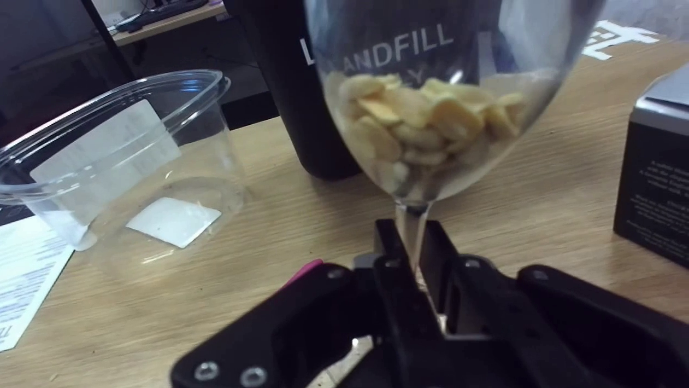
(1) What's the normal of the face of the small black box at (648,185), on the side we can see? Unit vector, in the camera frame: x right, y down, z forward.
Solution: x=-0.86, y=0.47, z=-0.21
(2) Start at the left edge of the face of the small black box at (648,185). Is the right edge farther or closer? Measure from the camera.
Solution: Closer
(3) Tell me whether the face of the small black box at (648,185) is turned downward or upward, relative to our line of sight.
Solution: Down
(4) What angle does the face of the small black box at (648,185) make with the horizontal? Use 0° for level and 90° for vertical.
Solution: 88 degrees
